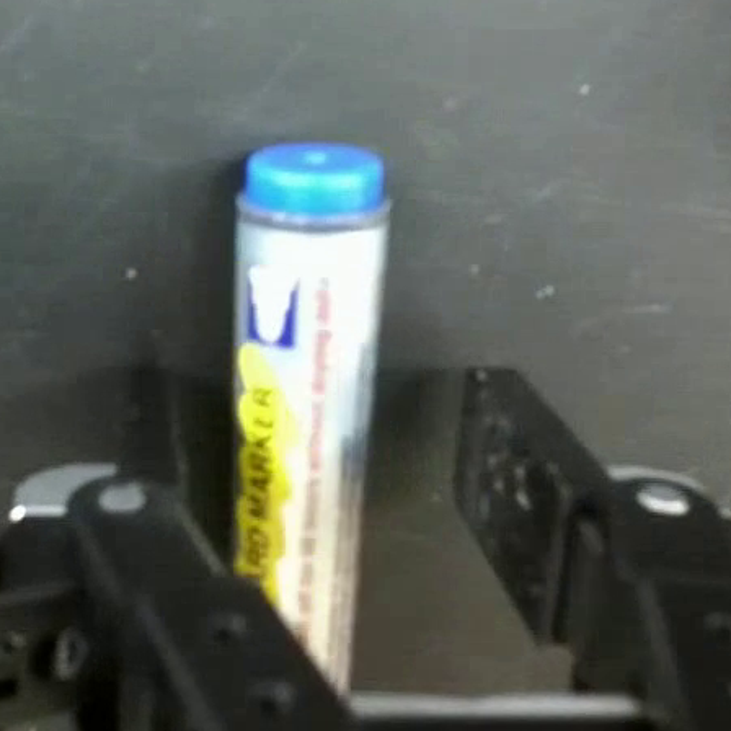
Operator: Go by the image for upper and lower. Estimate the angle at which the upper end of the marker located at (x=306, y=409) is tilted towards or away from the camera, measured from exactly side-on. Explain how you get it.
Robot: Ends: upper (x=313, y=144); lower (x=298, y=684)
Axis, lower to upper (right, down, forward): (0.05, -0.91, -0.42)
Result: 28 degrees towards the camera
